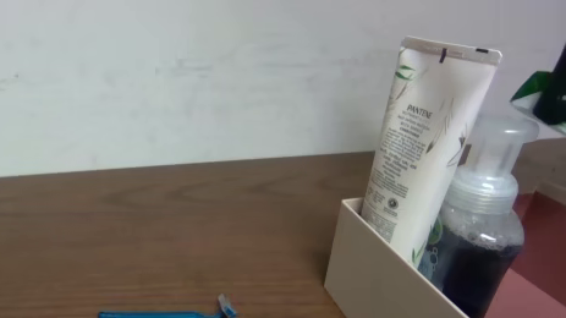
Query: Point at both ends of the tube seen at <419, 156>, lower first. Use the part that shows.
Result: <386, 259> and <457, 38>
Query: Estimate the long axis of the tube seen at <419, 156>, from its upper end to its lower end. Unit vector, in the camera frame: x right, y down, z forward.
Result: (-0.13, 0.95, 0.29)
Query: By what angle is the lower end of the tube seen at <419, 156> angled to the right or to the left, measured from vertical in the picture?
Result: left by 18°
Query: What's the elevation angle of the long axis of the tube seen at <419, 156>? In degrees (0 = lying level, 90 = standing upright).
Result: 84°
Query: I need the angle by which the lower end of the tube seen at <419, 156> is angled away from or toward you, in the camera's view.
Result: away by 15°
